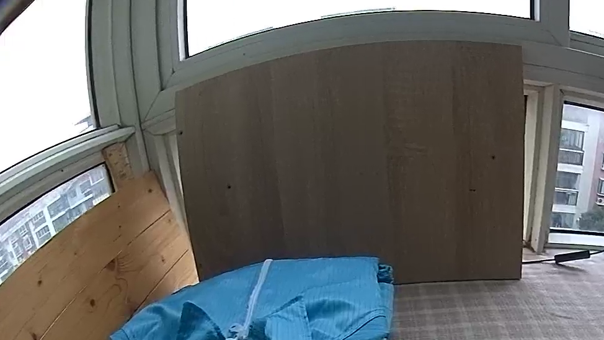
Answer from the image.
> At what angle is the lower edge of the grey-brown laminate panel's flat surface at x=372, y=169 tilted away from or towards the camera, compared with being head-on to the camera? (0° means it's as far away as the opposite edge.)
Towards the camera by 1°.
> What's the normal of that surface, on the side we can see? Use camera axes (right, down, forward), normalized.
x=-0.23, y=-0.01, z=-0.97
